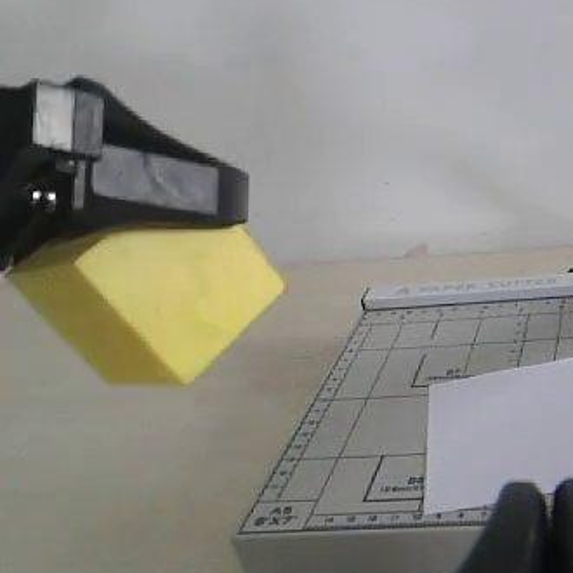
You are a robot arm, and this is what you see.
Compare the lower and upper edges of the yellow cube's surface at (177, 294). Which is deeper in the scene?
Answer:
Upper
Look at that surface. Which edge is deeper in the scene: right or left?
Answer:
Right
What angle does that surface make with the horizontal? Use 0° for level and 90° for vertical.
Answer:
72 degrees
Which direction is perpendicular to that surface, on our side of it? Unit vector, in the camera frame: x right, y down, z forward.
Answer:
(0.59, -0.18, -0.79)
